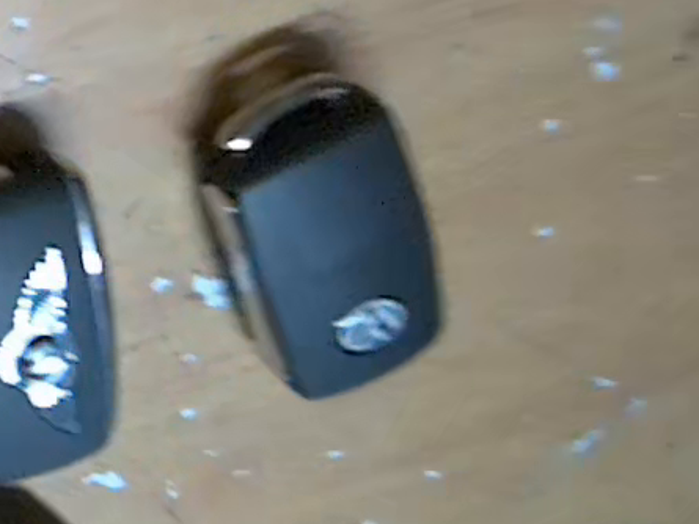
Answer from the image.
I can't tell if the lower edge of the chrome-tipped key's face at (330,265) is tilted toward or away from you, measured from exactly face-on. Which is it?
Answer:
away
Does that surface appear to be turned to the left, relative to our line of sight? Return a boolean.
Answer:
false
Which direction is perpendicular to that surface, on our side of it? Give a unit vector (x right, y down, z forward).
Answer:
[0.55, 0.59, -0.59]
